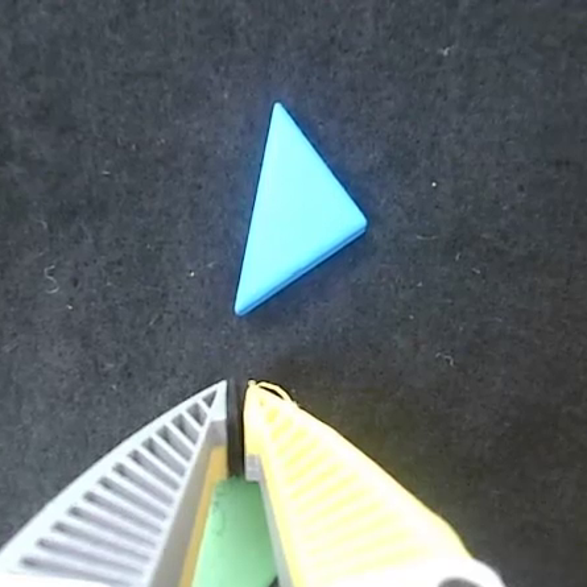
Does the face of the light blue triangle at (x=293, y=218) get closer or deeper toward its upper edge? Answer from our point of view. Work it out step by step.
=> Normal (right, down, forward): x=-0.05, y=-0.11, z=-0.99
Result: deeper
